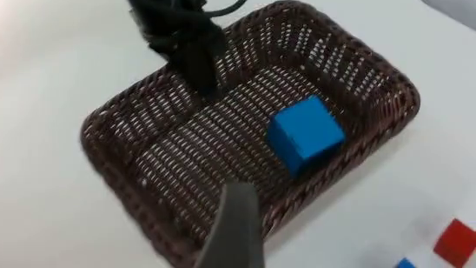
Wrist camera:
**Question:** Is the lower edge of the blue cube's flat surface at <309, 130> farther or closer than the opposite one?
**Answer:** Closer

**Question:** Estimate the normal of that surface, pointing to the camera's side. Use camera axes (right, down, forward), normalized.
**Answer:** x=0.01, y=-0.65, z=-0.76

